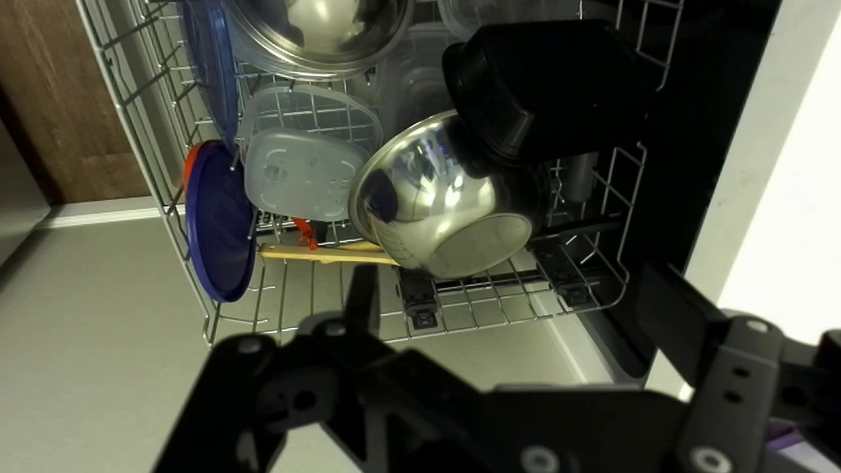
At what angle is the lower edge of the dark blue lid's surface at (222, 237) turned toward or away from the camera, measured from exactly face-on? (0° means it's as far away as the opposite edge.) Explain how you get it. Normal (right, down, forward): x=1.00, y=0.02, z=-0.02
Result: Away by 2°
